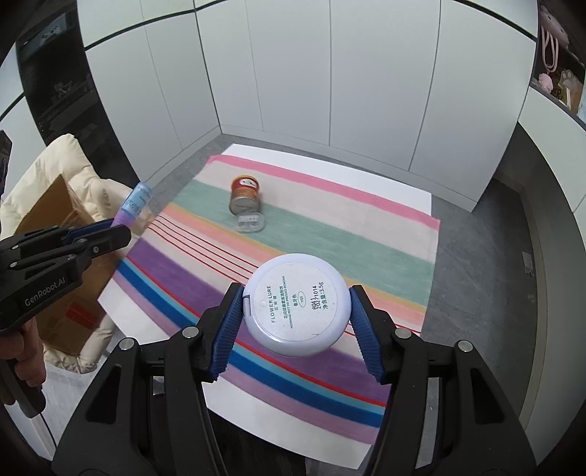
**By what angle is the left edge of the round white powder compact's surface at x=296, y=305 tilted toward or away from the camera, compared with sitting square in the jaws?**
1 degree away from the camera

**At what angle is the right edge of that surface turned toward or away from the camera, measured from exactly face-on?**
0 degrees

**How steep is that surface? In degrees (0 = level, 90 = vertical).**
3 degrees

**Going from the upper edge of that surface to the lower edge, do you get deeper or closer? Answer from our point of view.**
closer

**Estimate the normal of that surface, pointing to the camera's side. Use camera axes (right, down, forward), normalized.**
(-0.02, -0.55, -0.83)

